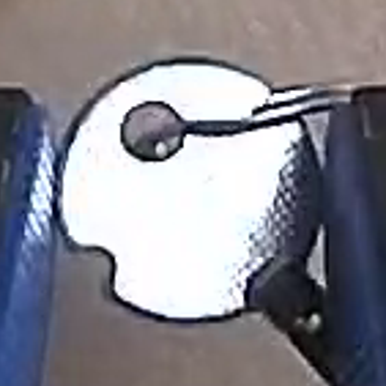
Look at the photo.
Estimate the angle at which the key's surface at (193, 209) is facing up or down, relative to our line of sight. up by 11 degrees
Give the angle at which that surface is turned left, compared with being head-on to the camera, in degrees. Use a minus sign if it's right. 2
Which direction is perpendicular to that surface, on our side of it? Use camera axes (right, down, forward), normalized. x=-0.03, y=-0.21, z=-0.98
